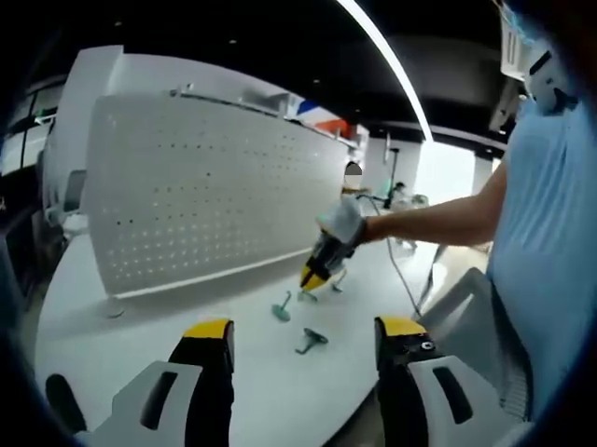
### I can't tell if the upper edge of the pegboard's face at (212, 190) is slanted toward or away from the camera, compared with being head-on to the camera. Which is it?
Toward the camera.

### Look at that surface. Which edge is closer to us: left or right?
The left edge.

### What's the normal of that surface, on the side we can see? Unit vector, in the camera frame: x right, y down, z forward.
[0.71, 0.28, -0.65]

